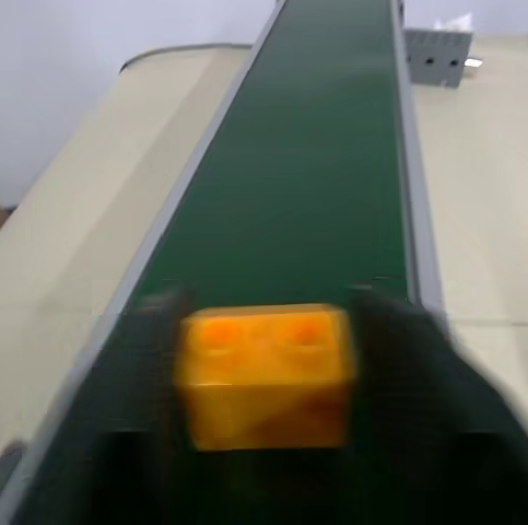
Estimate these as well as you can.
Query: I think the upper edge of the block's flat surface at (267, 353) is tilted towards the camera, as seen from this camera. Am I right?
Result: no
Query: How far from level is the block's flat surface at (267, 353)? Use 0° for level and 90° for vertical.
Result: 4°
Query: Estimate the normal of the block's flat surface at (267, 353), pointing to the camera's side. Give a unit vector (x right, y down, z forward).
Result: [-0.01, -0.67, -0.74]
